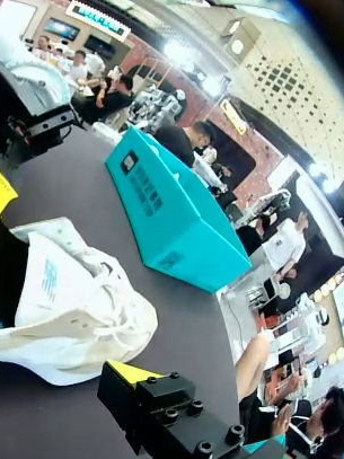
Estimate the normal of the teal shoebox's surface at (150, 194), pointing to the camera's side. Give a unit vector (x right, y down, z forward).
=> [-0.58, -0.33, -0.74]
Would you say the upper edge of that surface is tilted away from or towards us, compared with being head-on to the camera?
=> Away.
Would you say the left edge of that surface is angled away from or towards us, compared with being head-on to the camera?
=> Away.
